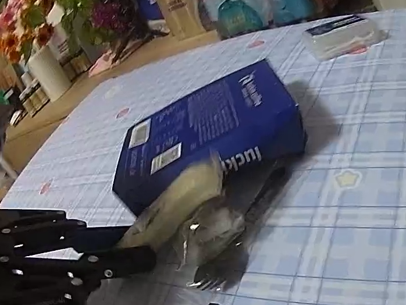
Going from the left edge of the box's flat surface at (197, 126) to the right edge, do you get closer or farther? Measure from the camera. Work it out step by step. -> Normal (right, down, forward): x=-0.47, y=-0.73, z=-0.49
Result: closer
